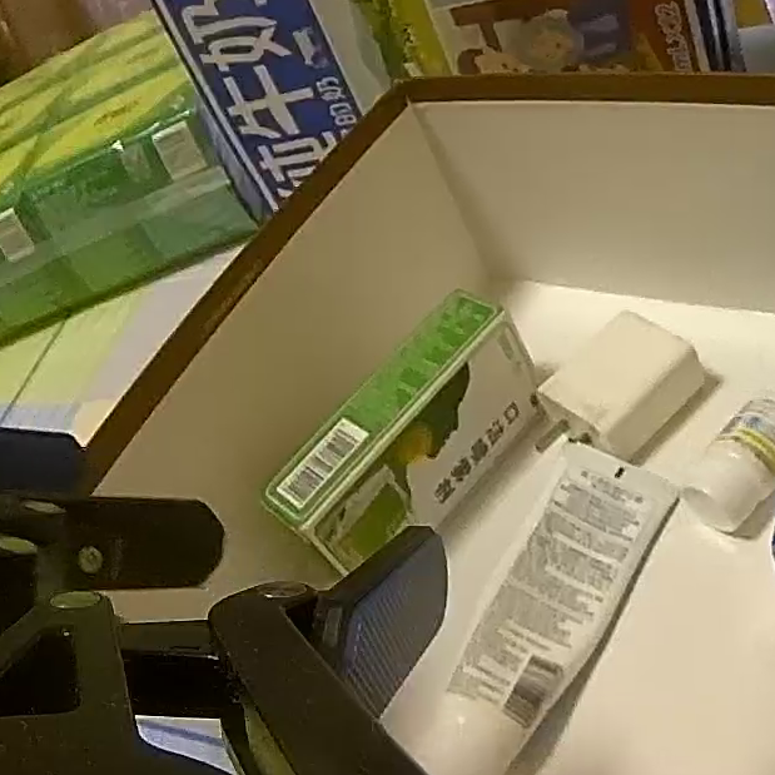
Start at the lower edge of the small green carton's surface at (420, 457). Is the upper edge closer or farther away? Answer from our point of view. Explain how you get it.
Normal (right, down, forward): x=0.59, y=0.30, z=-0.75
Result: Closer.
